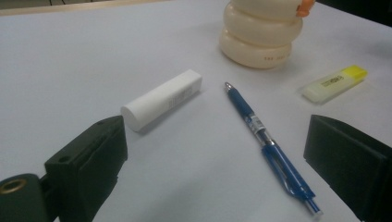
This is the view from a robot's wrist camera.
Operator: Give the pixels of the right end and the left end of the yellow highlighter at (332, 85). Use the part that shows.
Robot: (365, 70) and (304, 98)
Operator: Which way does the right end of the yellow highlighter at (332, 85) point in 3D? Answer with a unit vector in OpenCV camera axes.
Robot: (0.85, -0.31, 0.42)
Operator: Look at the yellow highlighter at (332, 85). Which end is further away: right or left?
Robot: The right end.
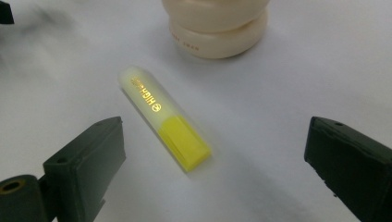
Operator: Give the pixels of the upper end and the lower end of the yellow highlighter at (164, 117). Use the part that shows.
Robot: (127, 69) and (200, 163)
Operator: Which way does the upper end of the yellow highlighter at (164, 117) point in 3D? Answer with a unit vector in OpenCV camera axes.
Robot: (-0.59, -0.64, 0.49)
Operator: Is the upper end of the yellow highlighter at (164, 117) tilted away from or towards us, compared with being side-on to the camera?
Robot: Away.
